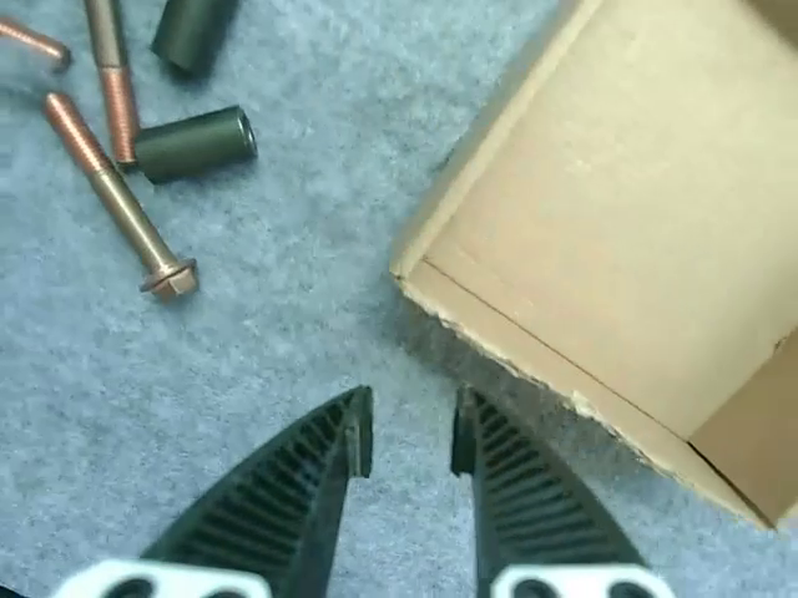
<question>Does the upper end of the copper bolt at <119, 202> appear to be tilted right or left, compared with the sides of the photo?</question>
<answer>Left.</answer>
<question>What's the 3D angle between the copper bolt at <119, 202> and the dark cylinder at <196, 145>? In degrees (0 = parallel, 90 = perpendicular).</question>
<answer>76°.</answer>
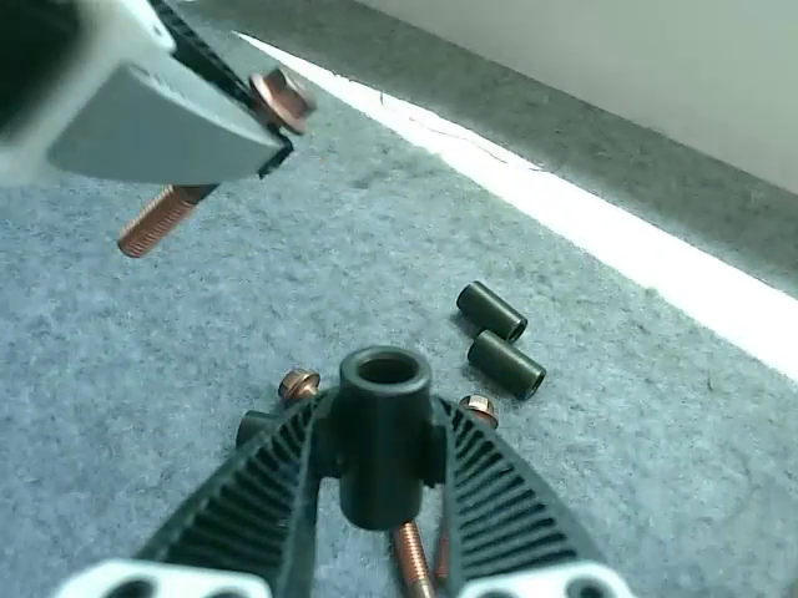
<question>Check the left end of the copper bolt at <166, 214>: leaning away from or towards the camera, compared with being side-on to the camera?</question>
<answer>Away.</answer>
